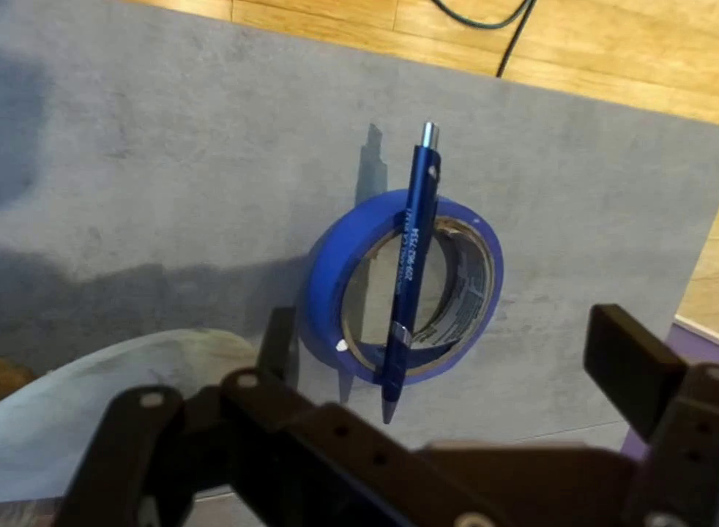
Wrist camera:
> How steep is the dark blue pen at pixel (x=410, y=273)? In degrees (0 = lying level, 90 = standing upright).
2 deg
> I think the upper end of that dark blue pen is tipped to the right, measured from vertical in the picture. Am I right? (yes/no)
yes
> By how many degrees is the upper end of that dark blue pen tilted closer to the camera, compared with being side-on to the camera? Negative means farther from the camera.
22
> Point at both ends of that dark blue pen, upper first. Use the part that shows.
(x=433, y=122) and (x=387, y=423)
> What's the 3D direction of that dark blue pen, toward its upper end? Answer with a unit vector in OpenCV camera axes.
[0.11, -0.94, -0.34]
